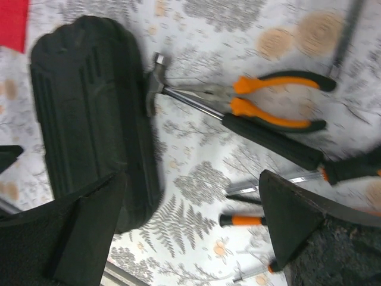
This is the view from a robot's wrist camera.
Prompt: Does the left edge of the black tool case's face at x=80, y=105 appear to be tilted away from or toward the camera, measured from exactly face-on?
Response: away from the camera

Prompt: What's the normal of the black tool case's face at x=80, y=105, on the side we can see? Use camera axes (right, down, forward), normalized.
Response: [-0.42, 0.13, -0.90]

